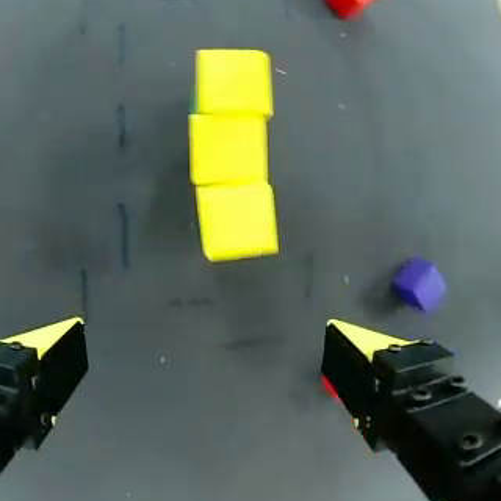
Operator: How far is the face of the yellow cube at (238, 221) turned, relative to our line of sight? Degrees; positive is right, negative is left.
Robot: 10
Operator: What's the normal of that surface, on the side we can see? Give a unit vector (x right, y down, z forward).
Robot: [0.20, 0.16, -0.97]
